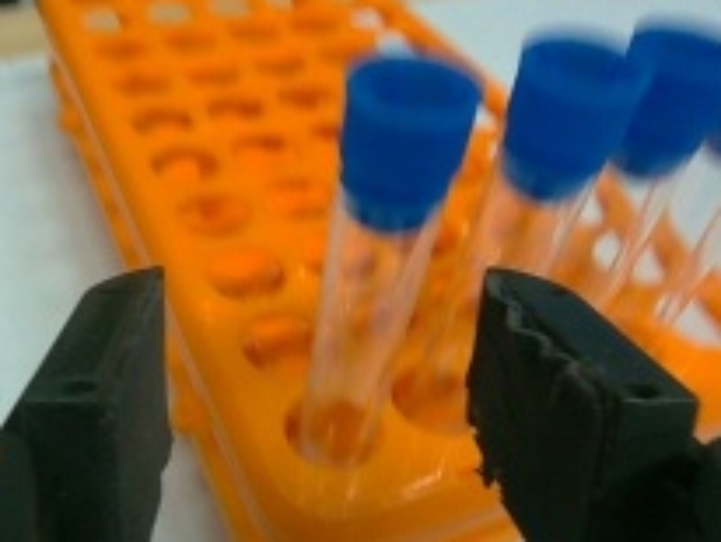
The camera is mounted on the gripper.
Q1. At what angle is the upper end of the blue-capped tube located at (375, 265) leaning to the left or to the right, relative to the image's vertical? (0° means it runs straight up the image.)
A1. 14° to the right

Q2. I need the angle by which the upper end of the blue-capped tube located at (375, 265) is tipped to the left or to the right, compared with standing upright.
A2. 1° to the right

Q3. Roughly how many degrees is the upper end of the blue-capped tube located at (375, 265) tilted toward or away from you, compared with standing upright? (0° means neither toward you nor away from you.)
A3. 6° toward me

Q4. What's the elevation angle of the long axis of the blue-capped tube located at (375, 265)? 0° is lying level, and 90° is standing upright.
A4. 84°

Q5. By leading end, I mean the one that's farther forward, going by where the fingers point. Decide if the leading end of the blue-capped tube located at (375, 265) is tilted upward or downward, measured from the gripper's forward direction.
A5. Downward

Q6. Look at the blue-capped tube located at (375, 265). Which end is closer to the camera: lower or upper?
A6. The upper end

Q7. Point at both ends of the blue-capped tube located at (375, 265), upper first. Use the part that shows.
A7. (426, 57) and (325, 464)

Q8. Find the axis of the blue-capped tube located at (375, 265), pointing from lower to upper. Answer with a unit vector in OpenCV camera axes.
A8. x=0.15, y=-0.66, z=-0.73

